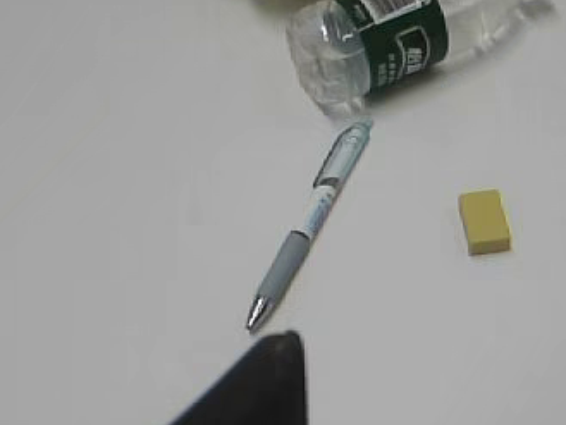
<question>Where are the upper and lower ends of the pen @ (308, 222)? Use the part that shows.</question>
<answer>(364, 117) and (250, 332)</answer>
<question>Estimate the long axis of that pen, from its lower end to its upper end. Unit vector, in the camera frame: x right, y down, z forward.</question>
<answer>x=0.39, y=-0.71, z=0.58</answer>
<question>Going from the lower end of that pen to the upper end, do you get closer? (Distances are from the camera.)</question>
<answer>No</answer>
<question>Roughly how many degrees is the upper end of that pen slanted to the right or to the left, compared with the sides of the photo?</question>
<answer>To the right by 28 degrees</answer>
